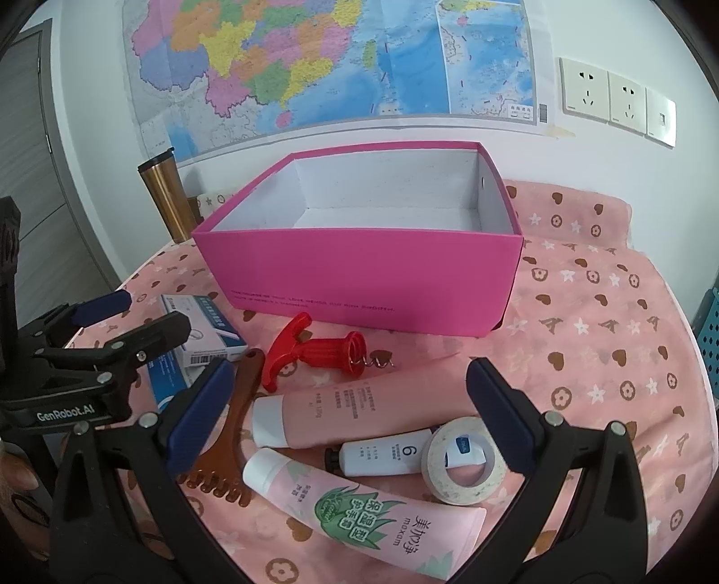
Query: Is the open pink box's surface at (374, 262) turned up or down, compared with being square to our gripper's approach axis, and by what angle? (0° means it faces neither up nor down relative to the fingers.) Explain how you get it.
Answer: Normal (right, down, forward): x=-0.27, y=0.69, z=-0.67
Fingers: x=-0.04, y=-0.29, z=0.96
Result: 29° down
